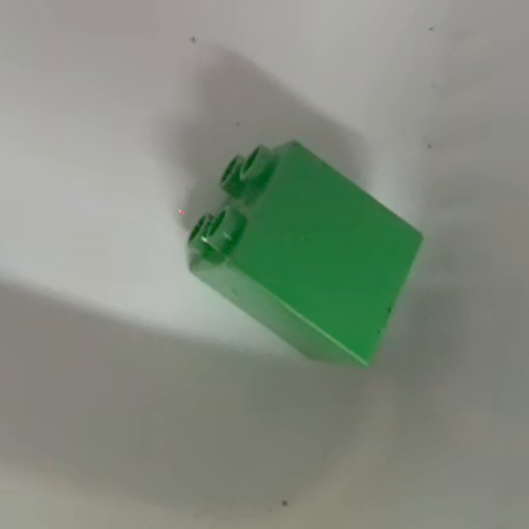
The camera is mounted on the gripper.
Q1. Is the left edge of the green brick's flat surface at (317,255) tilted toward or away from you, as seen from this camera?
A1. toward

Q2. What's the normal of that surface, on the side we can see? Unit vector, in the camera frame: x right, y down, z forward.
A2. [0.30, -0.06, -0.95]

